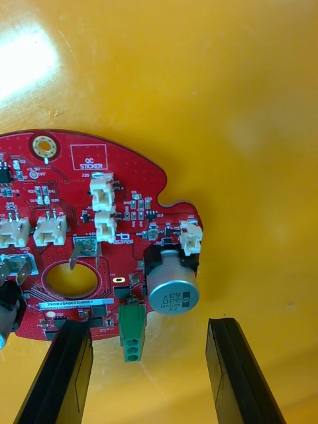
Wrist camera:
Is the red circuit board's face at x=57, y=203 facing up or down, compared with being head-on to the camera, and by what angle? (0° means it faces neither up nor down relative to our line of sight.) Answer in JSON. {"direction": "down", "degrees": 31}
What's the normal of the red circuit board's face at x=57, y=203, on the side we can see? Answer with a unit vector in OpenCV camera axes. x=0.12, y=0.53, z=-0.84
